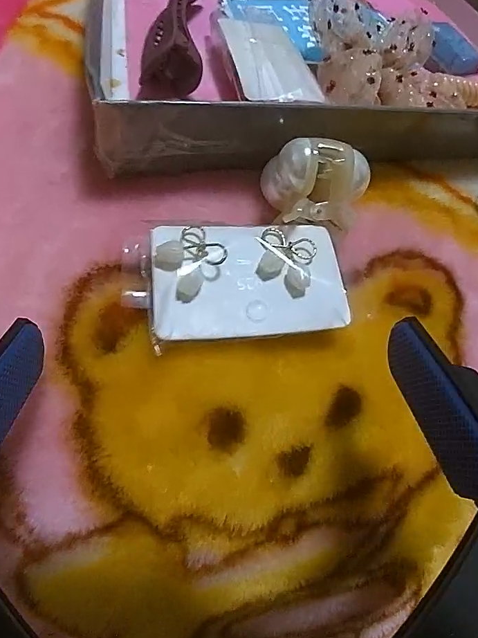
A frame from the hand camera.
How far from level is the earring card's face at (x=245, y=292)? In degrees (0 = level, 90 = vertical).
6 degrees
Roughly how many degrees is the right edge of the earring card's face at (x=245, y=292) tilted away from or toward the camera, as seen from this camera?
away from the camera by 13 degrees
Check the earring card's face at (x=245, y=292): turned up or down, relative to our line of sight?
up
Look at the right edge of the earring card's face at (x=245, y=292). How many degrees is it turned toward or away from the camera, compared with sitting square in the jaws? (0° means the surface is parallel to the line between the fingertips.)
away from the camera by 8 degrees
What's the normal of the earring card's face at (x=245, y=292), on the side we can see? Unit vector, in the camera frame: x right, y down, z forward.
x=0.20, y=-0.27, z=-0.94
